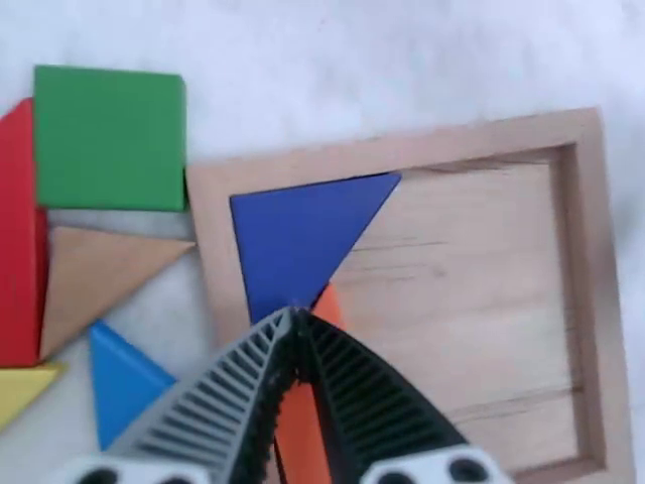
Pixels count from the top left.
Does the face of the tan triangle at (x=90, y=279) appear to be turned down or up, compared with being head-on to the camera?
Down.

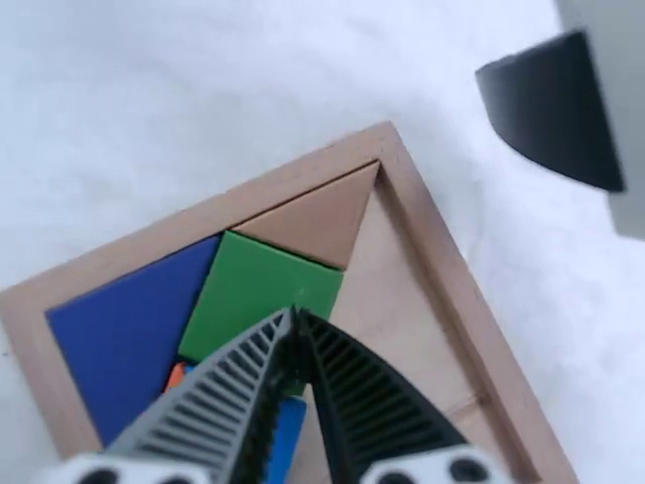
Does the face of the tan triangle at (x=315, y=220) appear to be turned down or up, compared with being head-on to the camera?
Up.

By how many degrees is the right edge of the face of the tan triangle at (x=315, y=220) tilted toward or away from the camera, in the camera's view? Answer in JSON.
{"direction": "away", "degrees": 6}

